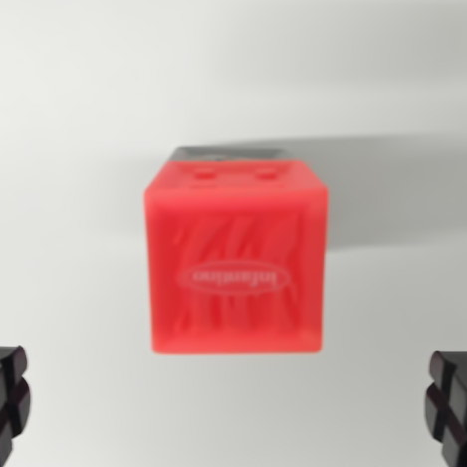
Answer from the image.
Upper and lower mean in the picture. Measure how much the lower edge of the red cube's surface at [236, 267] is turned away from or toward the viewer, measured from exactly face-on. 19 deg away.
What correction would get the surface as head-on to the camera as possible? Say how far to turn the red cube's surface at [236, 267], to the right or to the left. Turn it 1 deg left.
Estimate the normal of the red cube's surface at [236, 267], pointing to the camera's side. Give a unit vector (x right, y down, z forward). (0.01, 0.26, -0.96)
